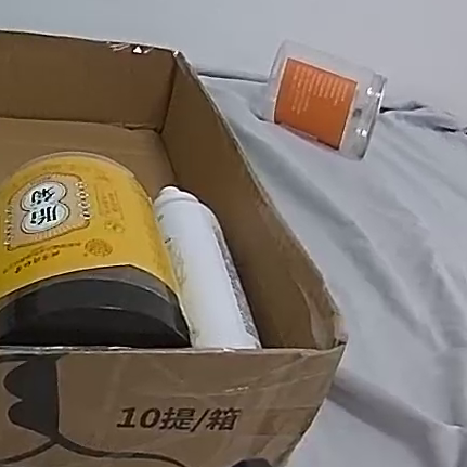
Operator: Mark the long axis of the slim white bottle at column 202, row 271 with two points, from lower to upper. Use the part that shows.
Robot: column 229, row 358 and column 173, row 185
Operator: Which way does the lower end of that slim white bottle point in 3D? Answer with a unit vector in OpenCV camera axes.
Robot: [0.24, 0.54, -0.81]
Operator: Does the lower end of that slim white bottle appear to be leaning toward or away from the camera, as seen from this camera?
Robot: toward
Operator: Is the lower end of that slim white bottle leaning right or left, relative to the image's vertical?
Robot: right
